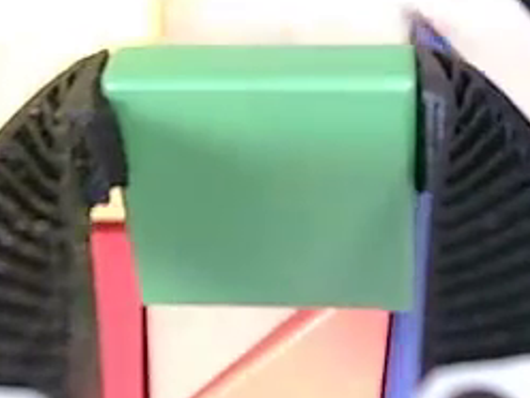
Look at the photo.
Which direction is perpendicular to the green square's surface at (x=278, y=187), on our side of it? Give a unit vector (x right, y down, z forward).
(-0.11, 0.64, -0.76)
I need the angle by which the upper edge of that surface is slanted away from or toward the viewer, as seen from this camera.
39 deg toward the viewer
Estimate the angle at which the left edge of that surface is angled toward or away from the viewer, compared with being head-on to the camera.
7 deg away from the viewer
